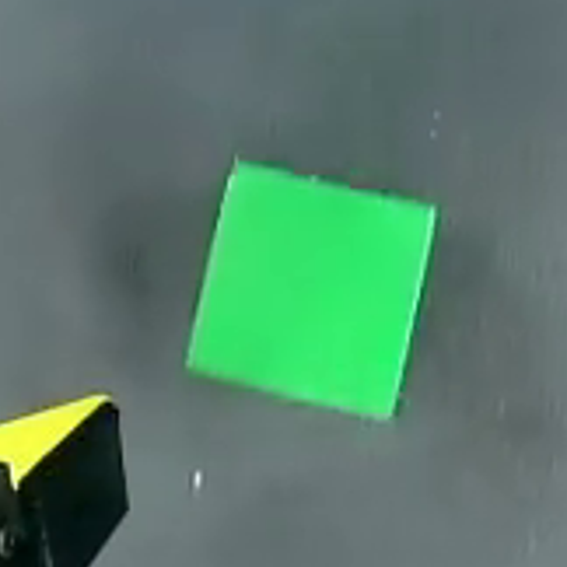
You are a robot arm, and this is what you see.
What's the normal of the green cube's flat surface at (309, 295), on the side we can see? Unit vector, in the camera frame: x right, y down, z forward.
(-0.12, 0.00, -0.99)
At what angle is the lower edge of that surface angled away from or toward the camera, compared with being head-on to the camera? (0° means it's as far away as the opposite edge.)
1 deg away from the camera
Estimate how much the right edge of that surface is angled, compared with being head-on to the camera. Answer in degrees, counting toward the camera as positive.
5
